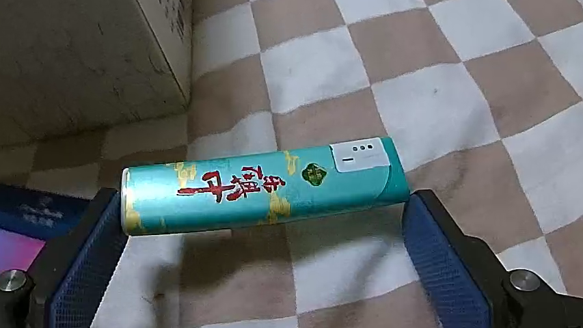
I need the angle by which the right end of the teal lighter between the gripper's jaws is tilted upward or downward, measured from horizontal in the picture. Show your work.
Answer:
Ends: right (405, 165); left (119, 204)
Result: upward by 8°
